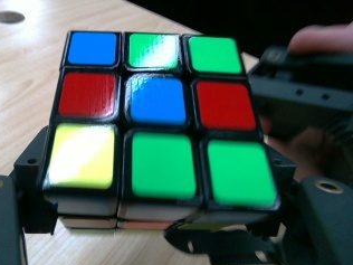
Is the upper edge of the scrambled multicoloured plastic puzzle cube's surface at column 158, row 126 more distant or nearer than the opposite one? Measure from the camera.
more distant
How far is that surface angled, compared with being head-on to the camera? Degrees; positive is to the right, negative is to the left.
10
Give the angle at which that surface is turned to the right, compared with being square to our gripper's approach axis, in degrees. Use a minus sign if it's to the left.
0
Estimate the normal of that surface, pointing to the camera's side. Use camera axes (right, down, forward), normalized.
[0.22, -0.47, -0.85]
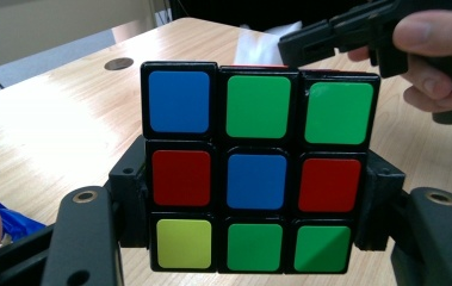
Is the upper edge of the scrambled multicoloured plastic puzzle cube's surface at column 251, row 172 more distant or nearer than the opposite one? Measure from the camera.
nearer
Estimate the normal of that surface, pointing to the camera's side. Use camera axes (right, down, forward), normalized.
[0.02, 0.22, -0.98]
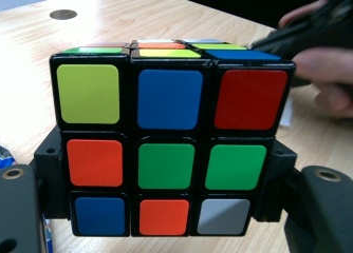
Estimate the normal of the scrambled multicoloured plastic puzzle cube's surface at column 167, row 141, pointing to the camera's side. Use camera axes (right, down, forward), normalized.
[0.15, 0.35, -0.92]
